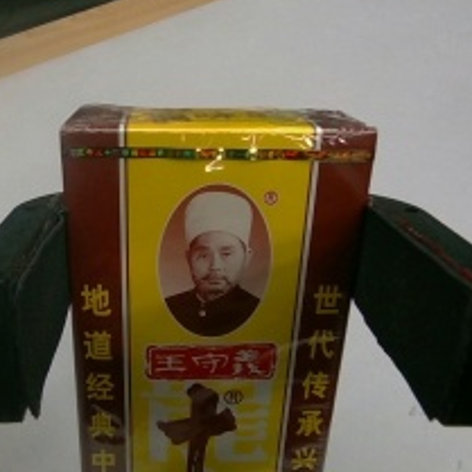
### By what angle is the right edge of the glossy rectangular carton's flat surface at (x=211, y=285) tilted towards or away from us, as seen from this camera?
6° away from us

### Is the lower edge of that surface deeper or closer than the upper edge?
Deeper

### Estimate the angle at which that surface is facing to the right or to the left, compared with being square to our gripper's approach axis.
1° to the right

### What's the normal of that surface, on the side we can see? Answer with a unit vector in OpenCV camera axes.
[0.15, 0.32, -0.93]

